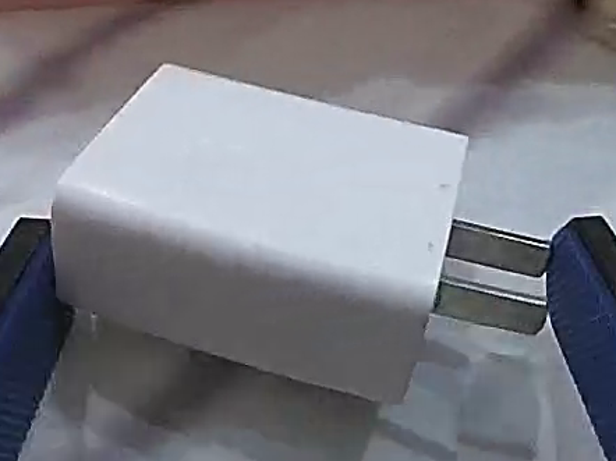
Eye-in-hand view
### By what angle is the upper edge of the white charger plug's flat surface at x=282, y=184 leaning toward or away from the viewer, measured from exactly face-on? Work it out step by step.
Normal (right, down, forward): x=0.17, y=-0.63, z=-0.76
Result: away by 42°

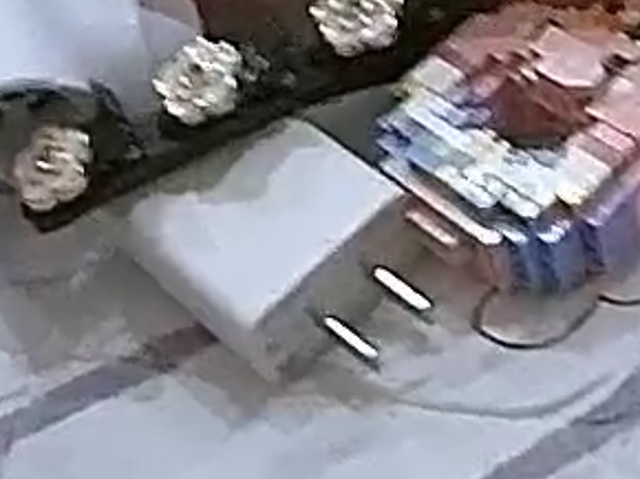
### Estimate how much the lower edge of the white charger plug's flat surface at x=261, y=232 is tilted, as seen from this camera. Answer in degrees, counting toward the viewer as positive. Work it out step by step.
Normal (right, down, forward): x=-0.21, y=-0.54, z=-0.81
Result: 34

